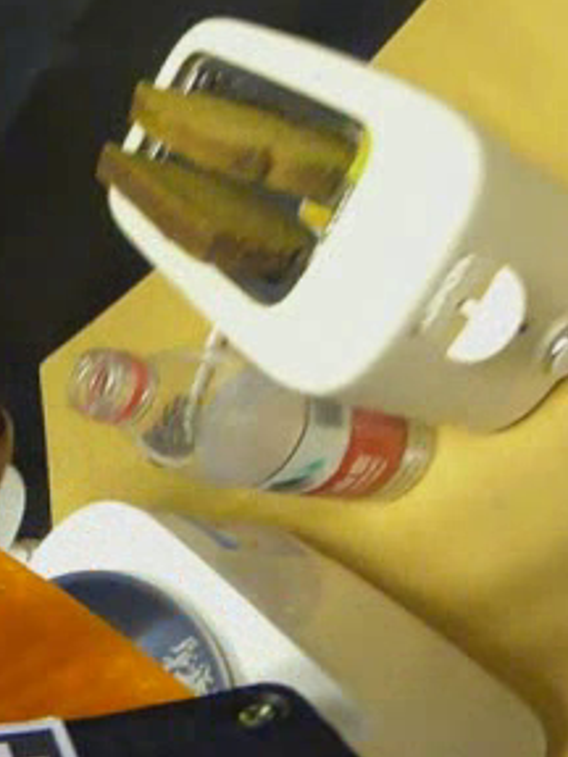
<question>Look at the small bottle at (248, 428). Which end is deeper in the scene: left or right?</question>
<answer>right</answer>
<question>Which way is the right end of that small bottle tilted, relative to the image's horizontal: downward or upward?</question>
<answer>down</answer>
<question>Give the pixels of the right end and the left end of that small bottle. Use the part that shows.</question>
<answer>(423, 474) and (70, 375)</answer>
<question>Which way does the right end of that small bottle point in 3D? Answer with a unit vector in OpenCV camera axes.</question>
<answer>[0.71, 0.27, 0.65]</answer>
